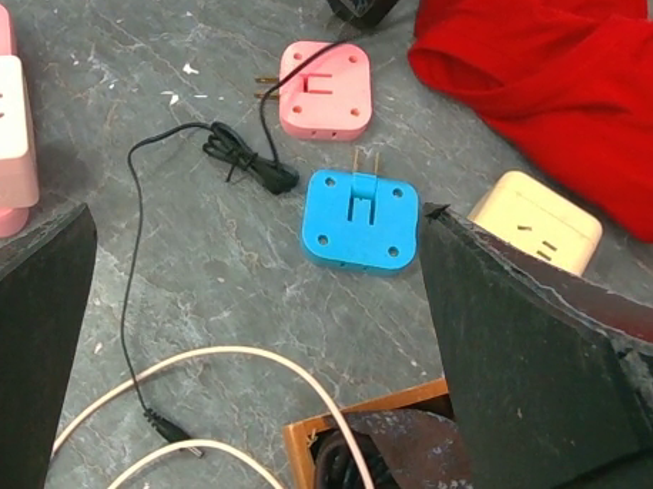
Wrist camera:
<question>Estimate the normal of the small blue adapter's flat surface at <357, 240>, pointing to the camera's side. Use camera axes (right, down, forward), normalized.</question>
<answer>x=0.12, y=-0.31, z=-0.94</answer>
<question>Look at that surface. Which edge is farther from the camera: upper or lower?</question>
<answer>upper</answer>
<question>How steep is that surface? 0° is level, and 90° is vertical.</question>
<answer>0°</answer>
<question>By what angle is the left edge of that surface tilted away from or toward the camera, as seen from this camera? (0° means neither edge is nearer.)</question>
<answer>toward by 10°</answer>
